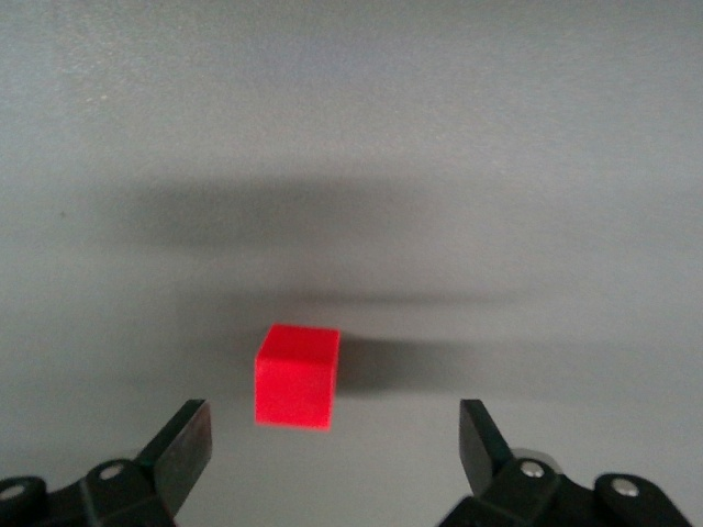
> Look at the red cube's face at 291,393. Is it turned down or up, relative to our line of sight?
Down
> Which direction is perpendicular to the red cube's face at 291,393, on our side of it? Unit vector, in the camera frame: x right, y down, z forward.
(0.00, 0.27, -0.96)
